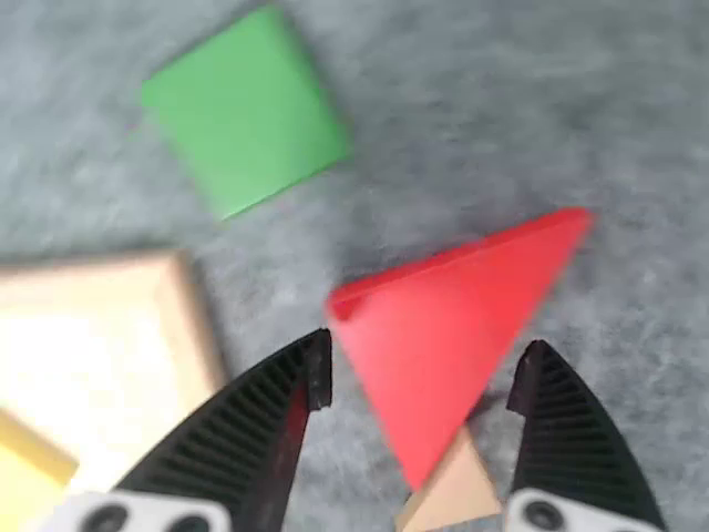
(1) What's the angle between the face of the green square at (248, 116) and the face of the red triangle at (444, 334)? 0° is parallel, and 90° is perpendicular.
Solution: 1°.
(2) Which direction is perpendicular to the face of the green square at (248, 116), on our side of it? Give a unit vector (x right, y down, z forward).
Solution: [-0.04, 0.36, -0.93]
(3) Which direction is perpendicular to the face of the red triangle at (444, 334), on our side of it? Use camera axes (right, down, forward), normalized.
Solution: [-0.06, 0.37, -0.93]
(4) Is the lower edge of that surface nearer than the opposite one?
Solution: No.
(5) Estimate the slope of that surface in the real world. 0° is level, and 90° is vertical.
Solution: 1°.
